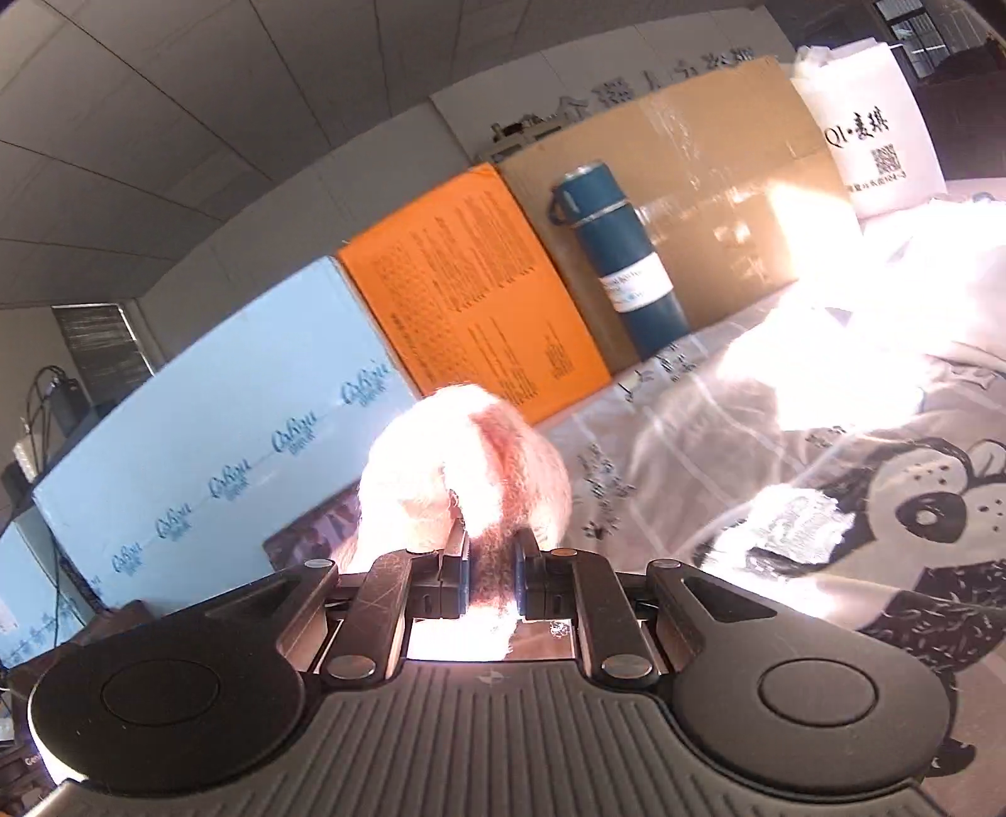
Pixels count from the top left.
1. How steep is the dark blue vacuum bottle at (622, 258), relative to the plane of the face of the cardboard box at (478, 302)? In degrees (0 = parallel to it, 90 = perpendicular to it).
0°
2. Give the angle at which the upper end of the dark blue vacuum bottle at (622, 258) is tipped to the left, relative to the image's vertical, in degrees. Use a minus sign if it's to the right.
30
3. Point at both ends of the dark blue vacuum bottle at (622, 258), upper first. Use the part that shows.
(569, 172) and (671, 347)
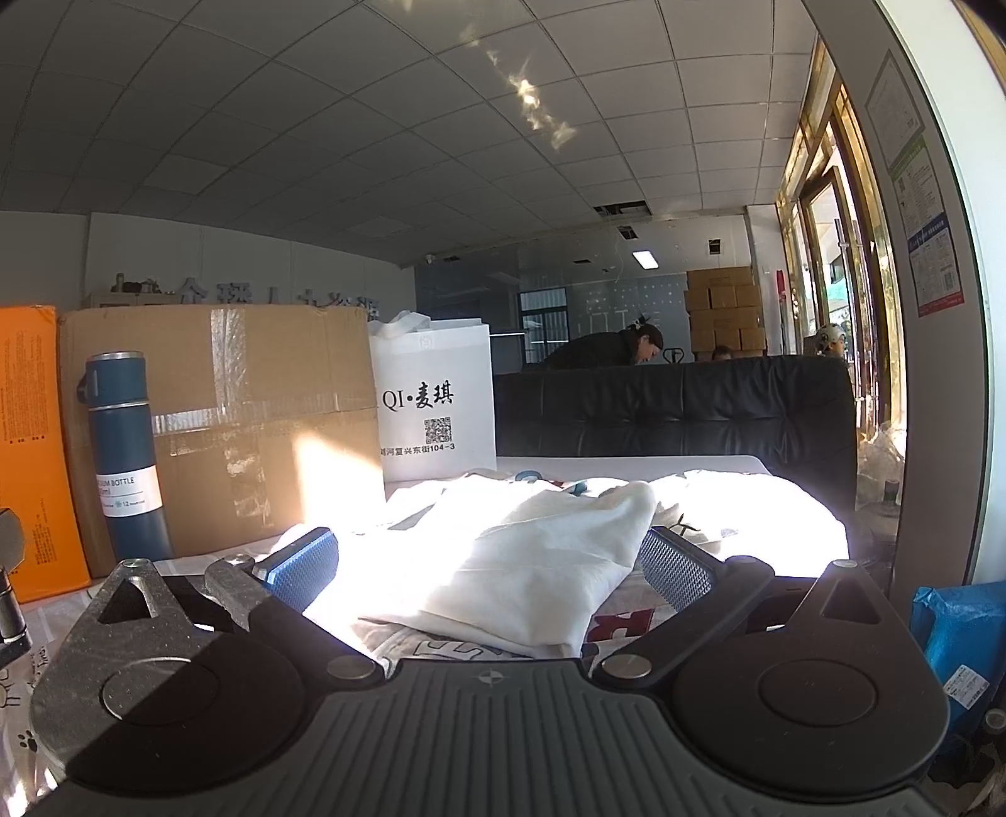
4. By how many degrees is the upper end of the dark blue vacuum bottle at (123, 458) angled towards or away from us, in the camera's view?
6° towards
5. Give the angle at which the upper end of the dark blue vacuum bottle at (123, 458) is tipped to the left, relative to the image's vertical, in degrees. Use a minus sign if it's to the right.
10
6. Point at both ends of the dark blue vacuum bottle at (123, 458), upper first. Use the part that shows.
(111, 352) and (148, 563)
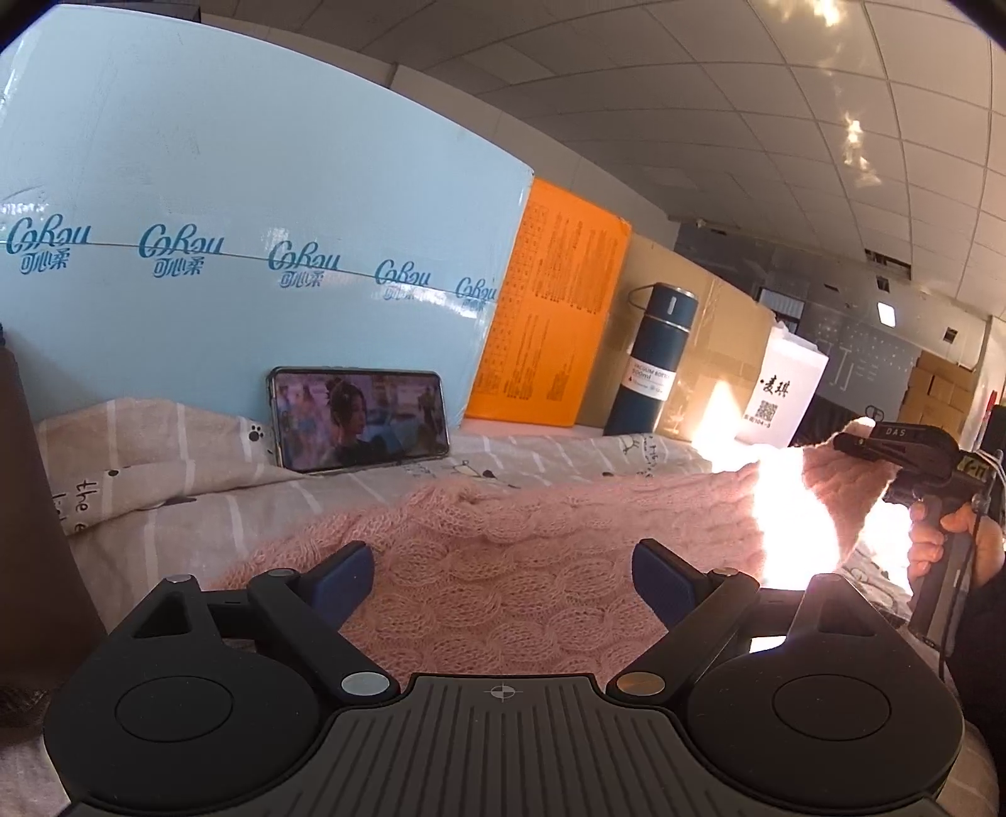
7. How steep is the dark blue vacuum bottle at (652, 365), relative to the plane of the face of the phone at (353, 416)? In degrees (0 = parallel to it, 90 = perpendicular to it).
33°
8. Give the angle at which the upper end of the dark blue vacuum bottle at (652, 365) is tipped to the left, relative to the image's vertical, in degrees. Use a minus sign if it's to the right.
-19
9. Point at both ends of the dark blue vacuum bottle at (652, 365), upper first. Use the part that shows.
(677, 287) and (624, 442)
